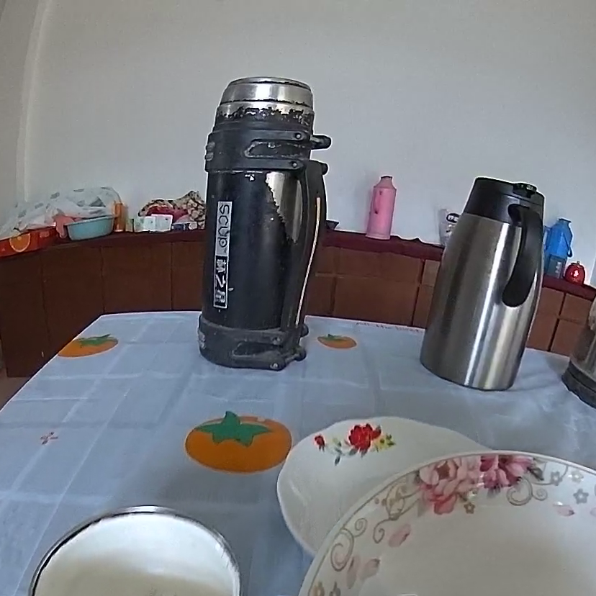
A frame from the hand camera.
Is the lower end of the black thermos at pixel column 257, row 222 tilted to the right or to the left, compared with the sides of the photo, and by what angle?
To the left by 3 degrees
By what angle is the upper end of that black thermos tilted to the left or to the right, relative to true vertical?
To the left by 1 degree
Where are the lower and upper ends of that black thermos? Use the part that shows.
column 252, row 371 and column 269, row 77
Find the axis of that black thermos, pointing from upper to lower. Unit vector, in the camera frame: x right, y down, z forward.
[-0.05, 0.97, 0.24]
